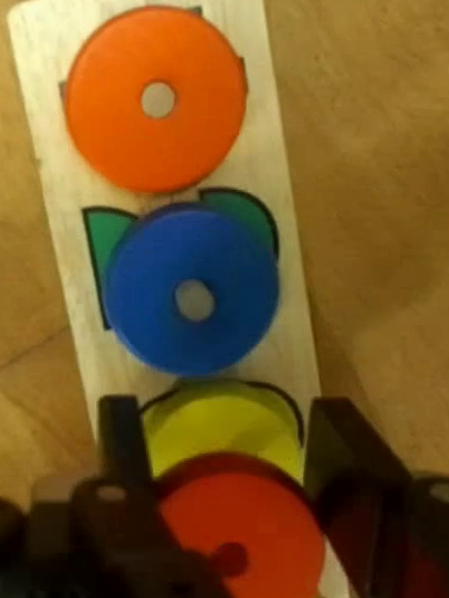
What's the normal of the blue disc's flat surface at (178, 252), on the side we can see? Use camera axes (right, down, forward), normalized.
(0.10, 0.22, -0.97)
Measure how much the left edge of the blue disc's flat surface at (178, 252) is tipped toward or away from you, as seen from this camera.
3° toward
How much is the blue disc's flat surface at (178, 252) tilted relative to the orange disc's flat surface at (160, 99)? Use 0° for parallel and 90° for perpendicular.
4°
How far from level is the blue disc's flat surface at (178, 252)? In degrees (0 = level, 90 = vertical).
3°
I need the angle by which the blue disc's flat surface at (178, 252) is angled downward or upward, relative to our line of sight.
9° down
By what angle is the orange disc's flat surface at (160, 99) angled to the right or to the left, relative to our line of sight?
5° right
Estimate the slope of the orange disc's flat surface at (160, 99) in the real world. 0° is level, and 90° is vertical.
4°
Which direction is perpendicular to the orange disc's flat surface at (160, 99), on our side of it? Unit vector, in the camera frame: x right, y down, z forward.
(0.15, 0.27, -0.95)
